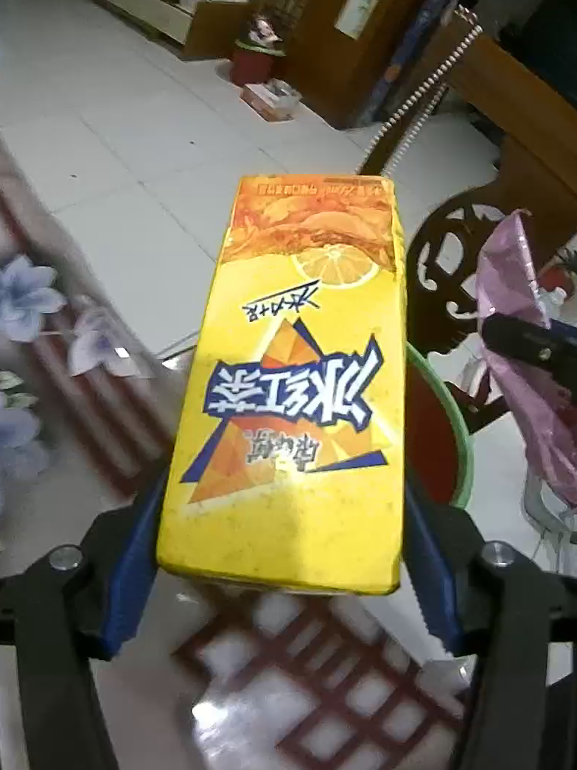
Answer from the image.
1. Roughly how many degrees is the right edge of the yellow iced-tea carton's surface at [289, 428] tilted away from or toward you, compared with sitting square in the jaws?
5° toward me
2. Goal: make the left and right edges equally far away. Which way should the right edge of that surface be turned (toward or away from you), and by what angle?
turn it 3° away from me
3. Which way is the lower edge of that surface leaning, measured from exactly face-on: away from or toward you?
toward me
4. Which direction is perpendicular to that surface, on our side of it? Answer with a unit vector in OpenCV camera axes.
(-0.06, -0.39, -0.92)
